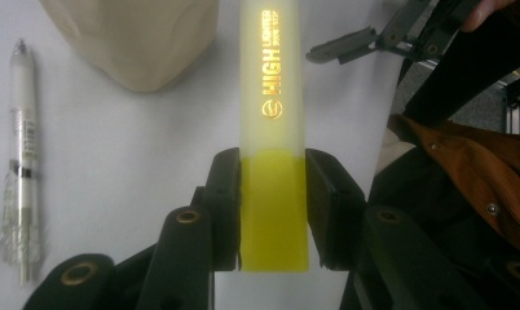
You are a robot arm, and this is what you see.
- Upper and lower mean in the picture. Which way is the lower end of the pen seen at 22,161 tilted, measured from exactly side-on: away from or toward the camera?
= Toward
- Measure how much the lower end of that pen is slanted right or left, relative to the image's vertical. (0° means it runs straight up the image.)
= 1 degree left
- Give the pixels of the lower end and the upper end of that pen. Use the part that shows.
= 20,284 and 24,40
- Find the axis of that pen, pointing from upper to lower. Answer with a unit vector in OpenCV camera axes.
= [0.25, 0.92, -0.30]
